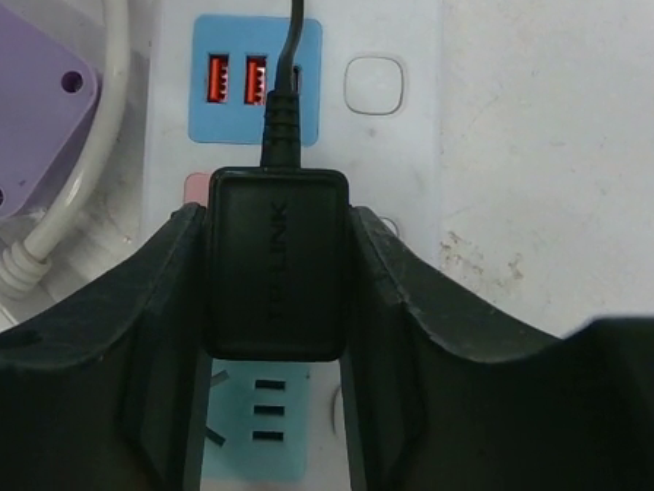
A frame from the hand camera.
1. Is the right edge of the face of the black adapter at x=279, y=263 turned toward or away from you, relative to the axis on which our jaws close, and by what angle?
0 degrees
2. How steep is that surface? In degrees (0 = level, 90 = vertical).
11 degrees
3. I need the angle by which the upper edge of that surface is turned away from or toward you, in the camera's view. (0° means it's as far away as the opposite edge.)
away by 5 degrees
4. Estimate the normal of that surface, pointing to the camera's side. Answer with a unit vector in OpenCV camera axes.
(0.06, -0.12, -0.99)
